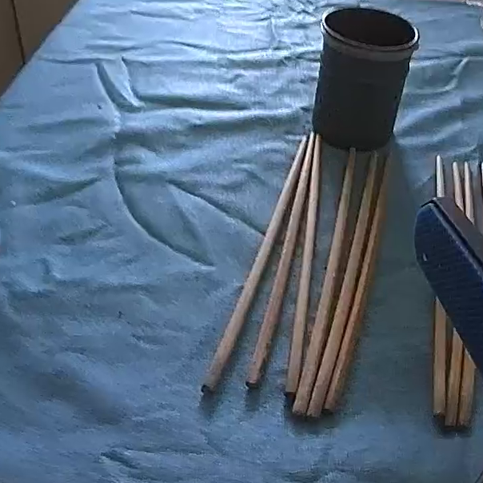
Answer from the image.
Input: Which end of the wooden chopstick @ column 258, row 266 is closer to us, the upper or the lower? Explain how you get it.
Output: Ends: upper column 306, row 135; lower column 204, row 393
Axis, lower to upper (right, down, forward): x=0.30, y=-0.70, z=0.65
Result: lower
